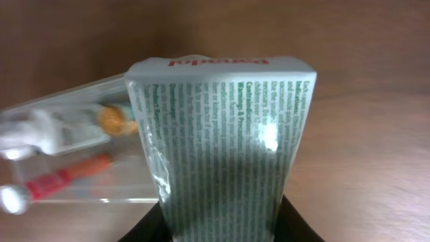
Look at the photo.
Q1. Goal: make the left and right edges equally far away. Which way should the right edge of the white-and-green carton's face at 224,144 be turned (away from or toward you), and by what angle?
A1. Turn it 3° toward me.

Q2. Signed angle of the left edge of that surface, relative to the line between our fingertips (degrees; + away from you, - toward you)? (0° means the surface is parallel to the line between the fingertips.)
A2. 0

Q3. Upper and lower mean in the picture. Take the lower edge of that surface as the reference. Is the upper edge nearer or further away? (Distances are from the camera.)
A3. Nearer.

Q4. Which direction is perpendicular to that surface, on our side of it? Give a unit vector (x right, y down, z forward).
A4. [0.00, 0.38, -0.93]

